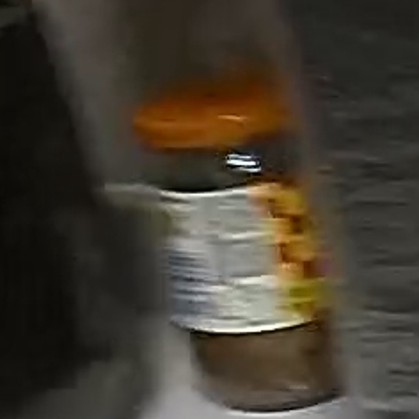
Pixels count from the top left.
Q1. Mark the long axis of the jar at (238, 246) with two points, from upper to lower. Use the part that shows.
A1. (198, 83) and (277, 410)

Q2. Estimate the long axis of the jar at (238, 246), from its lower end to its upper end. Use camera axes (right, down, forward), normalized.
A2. x=-0.23, y=-0.96, z=-0.17

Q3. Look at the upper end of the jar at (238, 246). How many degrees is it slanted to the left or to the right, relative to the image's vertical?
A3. 14° left

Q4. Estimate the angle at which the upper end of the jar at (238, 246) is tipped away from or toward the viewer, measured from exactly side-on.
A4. 12° toward

